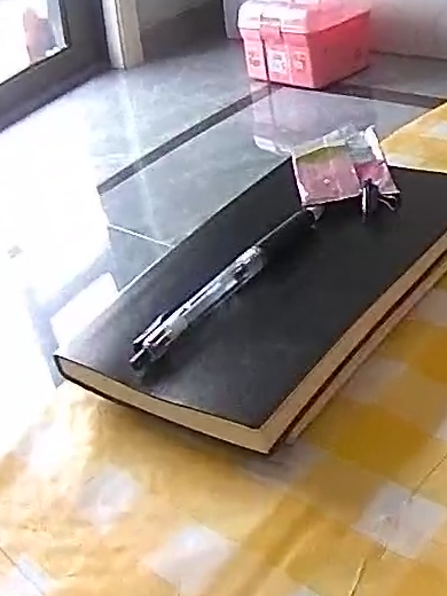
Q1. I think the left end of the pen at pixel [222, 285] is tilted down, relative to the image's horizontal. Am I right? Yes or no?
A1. Yes

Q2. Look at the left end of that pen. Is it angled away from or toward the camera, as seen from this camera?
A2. Toward

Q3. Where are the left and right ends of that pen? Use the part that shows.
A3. [129, 364] and [319, 211]

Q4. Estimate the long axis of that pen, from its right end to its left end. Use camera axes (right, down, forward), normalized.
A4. (-0.70, 0.51, -0.50)

